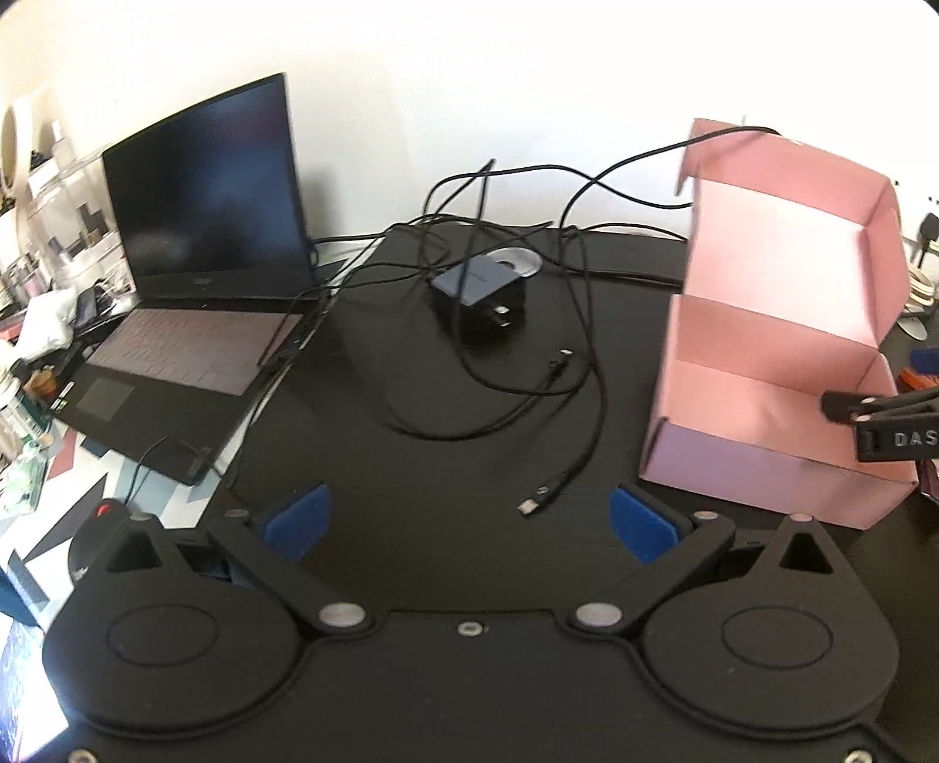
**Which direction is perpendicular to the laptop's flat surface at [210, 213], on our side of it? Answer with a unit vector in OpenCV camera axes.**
x=-0.26, y=0.56, z=-0.78

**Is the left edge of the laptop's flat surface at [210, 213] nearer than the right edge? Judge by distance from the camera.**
no

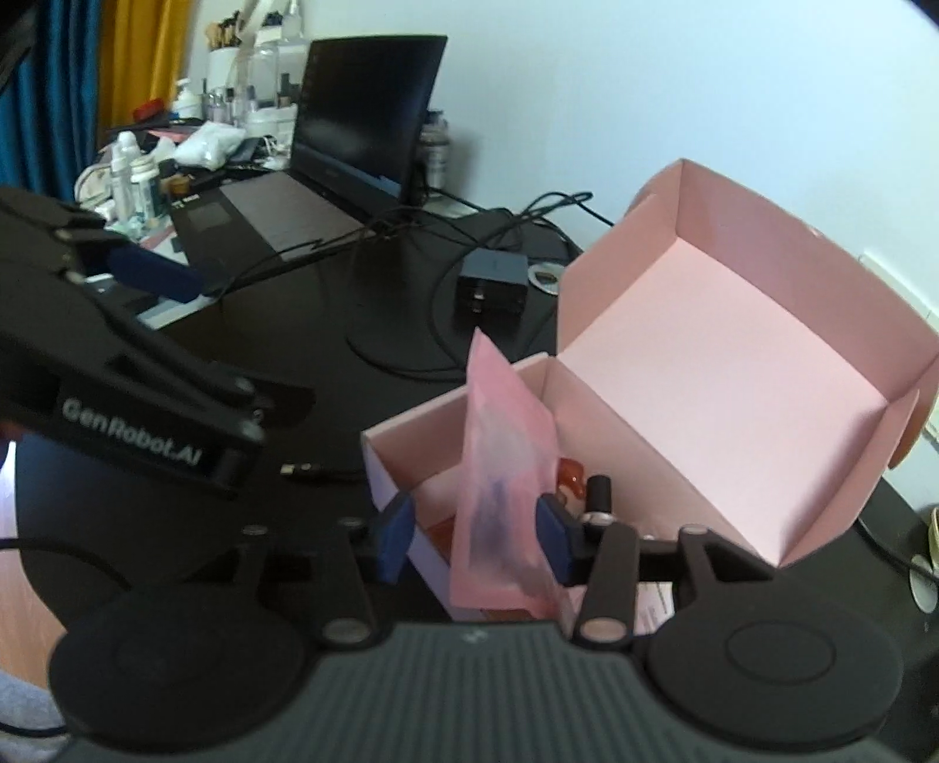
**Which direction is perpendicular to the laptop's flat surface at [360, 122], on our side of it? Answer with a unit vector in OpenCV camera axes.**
x=-0.71, y=0.25, z=-0.66

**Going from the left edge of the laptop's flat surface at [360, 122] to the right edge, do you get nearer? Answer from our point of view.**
yes

